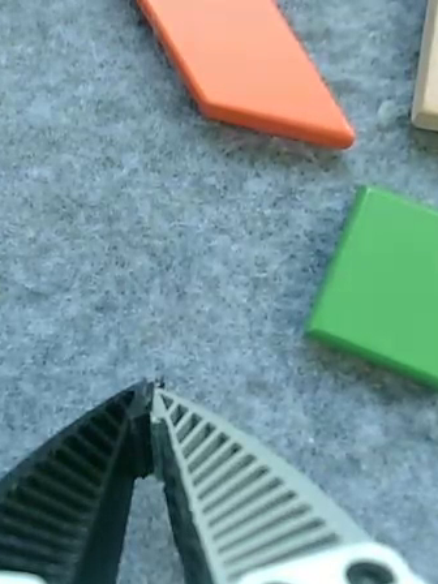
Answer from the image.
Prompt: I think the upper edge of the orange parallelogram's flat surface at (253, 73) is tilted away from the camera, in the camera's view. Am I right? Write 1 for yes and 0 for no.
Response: 1

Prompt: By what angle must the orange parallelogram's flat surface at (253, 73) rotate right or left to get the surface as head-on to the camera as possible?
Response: turn it left by 3 degrees

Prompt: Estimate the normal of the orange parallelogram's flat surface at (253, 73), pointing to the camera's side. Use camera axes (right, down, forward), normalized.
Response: (0.00, -0.12, -0.99)

